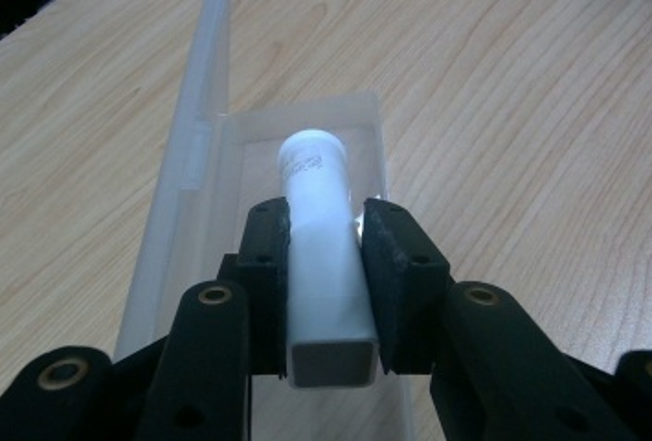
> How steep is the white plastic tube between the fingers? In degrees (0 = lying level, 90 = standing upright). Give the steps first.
Ends: upper (316, 129); lower (334, 387)
Axis, lower to upper (right, down, forward): [-0.05, -0.72, 0.69]
Up: [-0.16, -0.50, -0.85]
Result: 12°.
